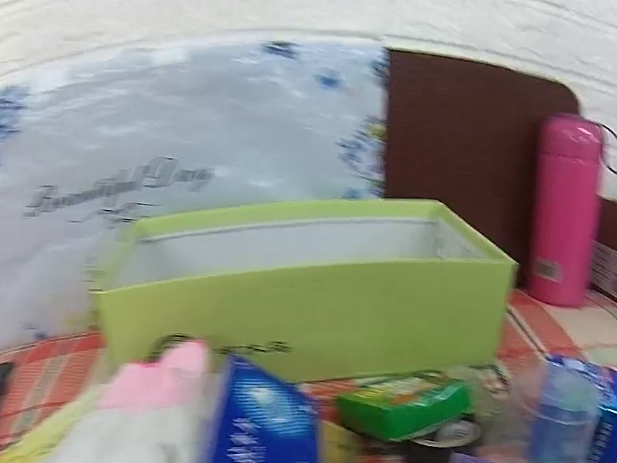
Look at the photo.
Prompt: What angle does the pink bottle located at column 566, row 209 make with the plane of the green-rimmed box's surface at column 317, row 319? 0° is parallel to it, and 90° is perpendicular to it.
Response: 6 degrees

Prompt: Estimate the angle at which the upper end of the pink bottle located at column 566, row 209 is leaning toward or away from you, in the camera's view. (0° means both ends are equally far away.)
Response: toward by 7 degrees

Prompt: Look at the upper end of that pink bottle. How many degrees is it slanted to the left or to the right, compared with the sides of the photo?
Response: right by 5 degrees

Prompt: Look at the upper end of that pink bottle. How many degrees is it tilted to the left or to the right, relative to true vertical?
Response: left by 7 degrees

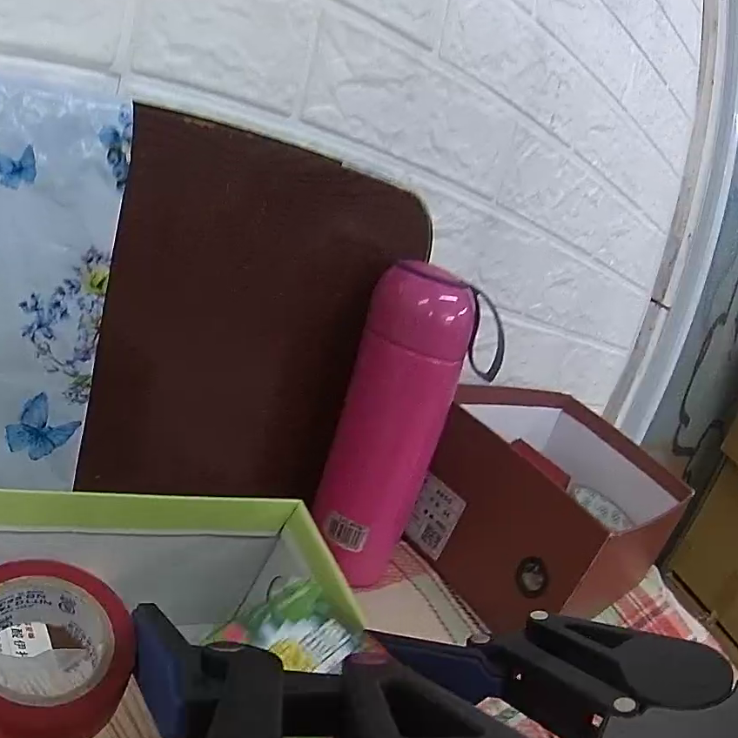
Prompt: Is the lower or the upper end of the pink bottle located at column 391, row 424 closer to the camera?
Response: upper

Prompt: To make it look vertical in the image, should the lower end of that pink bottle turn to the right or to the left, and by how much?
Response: turn it right by 16 degrees

